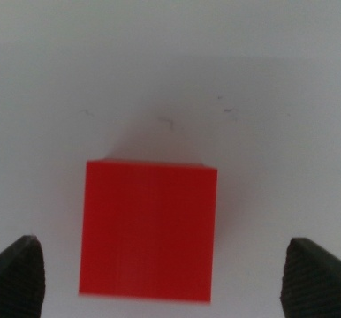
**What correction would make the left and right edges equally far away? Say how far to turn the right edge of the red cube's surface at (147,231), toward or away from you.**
Turn it 2° toward me

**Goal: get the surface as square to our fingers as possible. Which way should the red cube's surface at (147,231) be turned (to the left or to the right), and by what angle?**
Turn it 1° to the left

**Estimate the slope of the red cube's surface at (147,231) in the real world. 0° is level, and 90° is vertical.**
2°

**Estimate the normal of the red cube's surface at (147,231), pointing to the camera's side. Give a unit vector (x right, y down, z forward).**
x=0.09, y=0.05, z=-0.99

